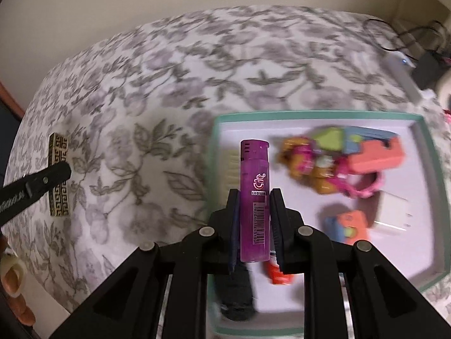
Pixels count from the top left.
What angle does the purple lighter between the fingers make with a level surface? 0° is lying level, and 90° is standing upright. 3 degrees
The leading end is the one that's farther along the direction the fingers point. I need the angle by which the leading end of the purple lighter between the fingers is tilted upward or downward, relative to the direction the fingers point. 52 degrees up
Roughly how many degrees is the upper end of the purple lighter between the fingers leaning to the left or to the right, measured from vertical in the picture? 1 degree left
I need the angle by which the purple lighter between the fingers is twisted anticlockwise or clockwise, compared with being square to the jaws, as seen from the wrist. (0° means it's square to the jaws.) 2 degrees anticlockwise
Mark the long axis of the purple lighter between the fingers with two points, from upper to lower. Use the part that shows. (252,139) and (256,262)
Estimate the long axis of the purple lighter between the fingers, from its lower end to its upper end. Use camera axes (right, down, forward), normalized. x=0.02, y=-0.96, z=0.27
